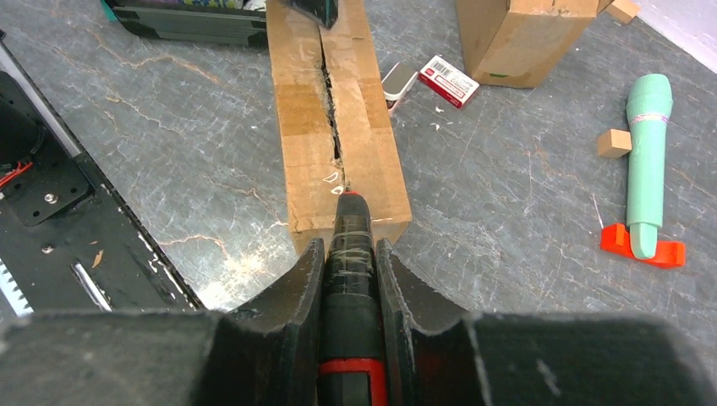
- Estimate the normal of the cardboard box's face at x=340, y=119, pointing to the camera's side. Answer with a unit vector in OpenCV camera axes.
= (0.15, -0.27, -0.95)
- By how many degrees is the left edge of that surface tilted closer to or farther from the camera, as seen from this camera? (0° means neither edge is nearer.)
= 7° closer
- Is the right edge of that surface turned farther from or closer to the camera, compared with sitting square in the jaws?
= farther
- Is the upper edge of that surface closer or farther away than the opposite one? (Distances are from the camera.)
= farther away
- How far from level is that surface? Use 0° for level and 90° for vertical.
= 6°
